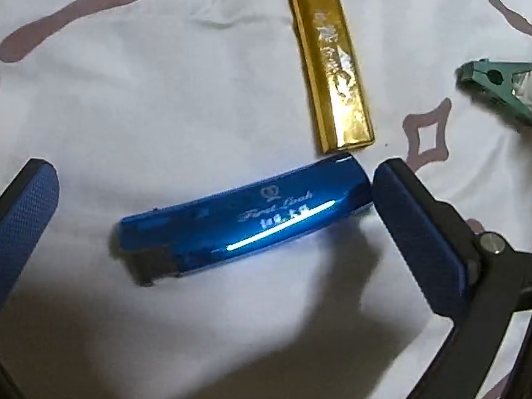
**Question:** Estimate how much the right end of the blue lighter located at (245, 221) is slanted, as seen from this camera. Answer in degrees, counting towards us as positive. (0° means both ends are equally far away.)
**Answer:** -12

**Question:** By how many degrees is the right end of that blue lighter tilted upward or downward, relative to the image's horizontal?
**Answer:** upward by 19°

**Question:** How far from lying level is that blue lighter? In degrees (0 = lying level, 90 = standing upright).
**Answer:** 0°

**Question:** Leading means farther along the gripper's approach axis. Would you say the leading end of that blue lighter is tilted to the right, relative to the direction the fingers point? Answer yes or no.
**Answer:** yes

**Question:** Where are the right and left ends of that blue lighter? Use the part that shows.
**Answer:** (365, 172) and (121, 257)

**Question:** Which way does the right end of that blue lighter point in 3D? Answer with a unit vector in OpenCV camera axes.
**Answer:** [0.91, -0.33, 0.26]

